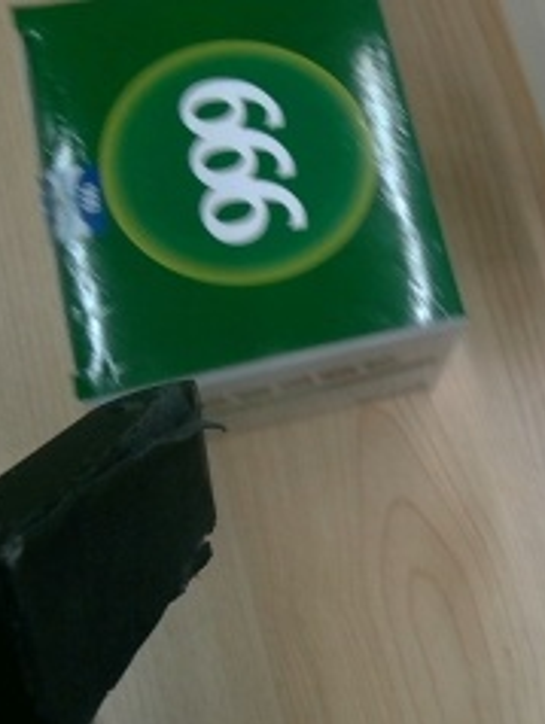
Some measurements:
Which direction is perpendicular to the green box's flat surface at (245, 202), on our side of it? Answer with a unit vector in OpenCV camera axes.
x=-0.17, y=-0.21, z=-0.96
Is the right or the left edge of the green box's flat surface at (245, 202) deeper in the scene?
the left edge
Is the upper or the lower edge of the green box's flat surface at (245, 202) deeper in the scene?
the upper edge
